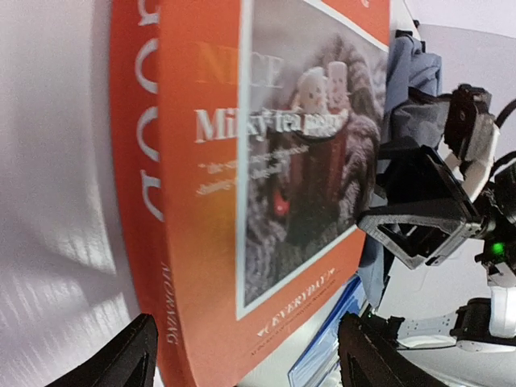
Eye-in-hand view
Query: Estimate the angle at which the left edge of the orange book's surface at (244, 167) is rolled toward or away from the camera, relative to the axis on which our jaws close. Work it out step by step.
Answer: Normal (right, down, forward): x=0.75, y=0.25, z=-0.61
Line between the fingertips: x=1.00, y=0.00, z=0.02
Result: 47 degrees toward the camera.
